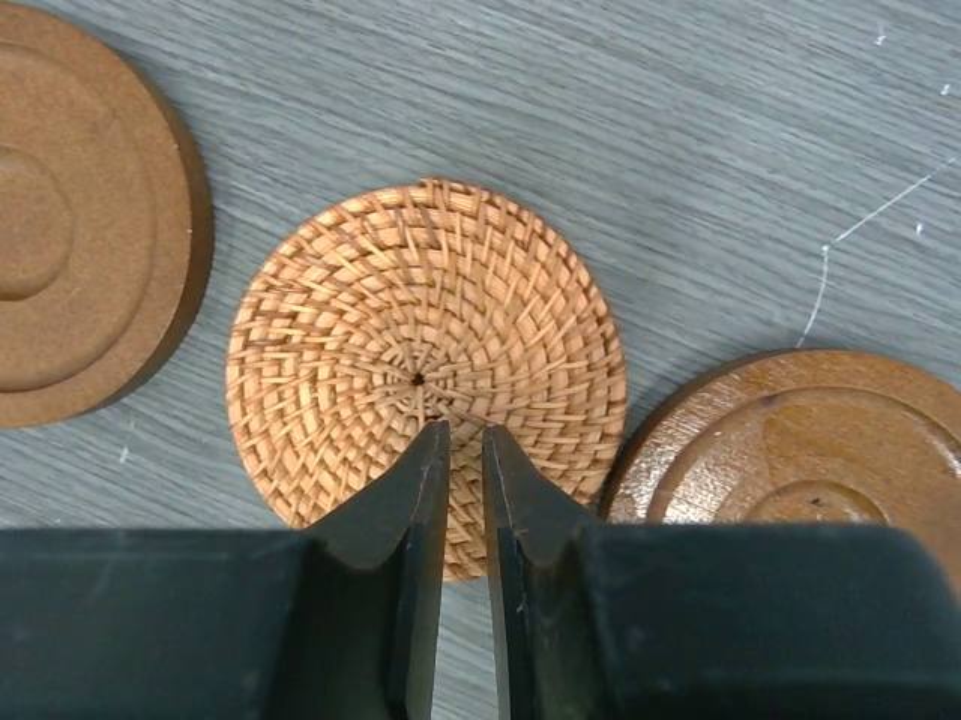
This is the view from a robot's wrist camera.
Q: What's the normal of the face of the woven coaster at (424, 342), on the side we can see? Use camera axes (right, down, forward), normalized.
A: (-0.04, 0.07, -1.00)
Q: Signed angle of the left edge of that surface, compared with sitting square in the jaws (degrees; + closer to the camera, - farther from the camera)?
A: -3
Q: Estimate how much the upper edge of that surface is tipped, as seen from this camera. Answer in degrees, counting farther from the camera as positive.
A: -2
